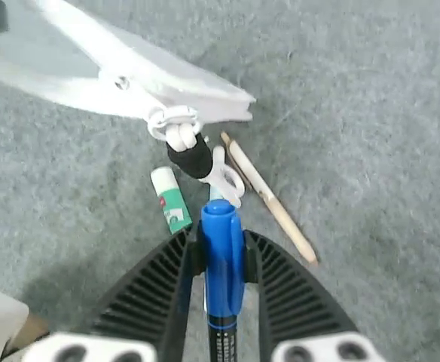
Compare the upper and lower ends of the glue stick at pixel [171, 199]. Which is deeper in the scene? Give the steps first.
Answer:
Ends: lower [182, 230]; upper [159, 168]
Axis, upper to lower (right, down, forward): [0.36, 0.87, -0.35]
Result: the upper end
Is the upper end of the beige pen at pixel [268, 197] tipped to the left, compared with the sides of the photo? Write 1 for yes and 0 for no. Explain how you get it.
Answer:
Ends: upper [222, 132]; lower [316, 264]
Result: 1
